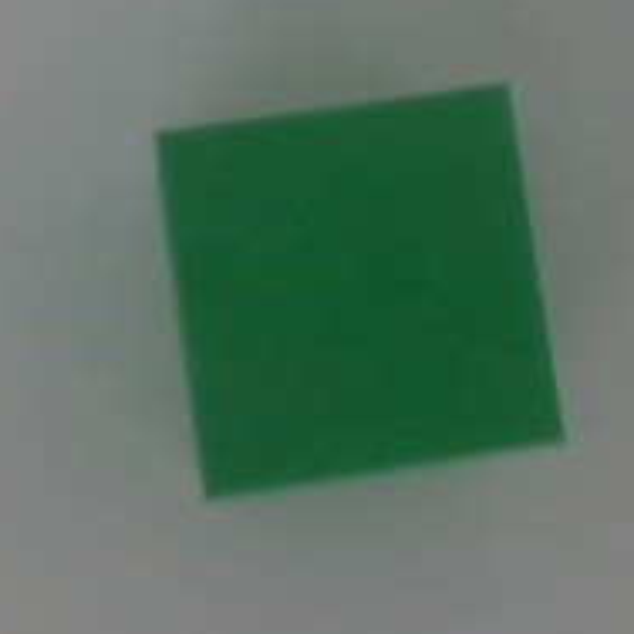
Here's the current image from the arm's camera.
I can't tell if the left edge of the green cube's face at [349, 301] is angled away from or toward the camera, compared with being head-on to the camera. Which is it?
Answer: Toward
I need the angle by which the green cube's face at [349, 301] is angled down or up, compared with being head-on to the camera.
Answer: 0 degrees
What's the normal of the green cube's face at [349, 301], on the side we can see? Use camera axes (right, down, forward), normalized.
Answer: (0.12, 0.01, -0.99)
